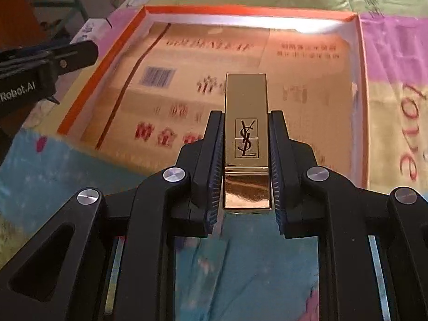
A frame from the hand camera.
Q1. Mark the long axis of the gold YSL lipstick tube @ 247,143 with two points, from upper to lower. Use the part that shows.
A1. 243,73 and 250,211

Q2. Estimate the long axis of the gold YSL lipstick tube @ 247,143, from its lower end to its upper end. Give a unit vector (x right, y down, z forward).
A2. x=0.01, y=-0.95, z=0.30

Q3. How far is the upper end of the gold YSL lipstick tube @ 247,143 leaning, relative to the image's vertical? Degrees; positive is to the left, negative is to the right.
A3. 3

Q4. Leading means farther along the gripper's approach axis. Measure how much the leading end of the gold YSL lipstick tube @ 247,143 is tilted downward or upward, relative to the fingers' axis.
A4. Upward by 35 degrees

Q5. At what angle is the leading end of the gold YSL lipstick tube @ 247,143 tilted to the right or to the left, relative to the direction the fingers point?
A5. To the left by 3 degrees

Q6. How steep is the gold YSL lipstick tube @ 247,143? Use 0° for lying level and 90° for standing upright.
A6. 8 degrees

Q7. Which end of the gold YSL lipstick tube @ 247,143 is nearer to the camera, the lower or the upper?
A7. The lower end

